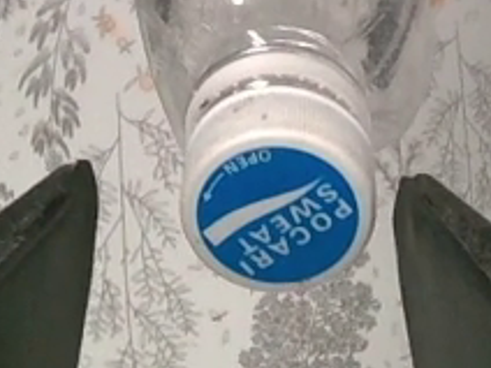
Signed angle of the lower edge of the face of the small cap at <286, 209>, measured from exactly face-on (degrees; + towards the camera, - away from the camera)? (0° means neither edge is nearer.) -37
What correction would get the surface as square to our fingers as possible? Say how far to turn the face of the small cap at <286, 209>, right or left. turn it 1° right
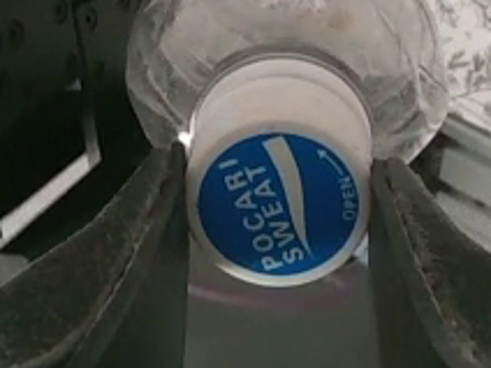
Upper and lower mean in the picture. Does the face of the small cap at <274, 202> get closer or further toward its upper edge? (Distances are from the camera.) closer
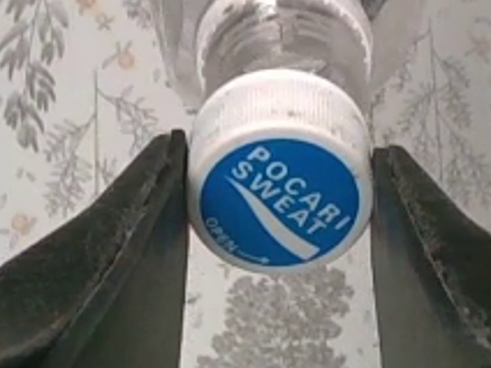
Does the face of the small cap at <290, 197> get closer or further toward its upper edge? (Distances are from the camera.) closer
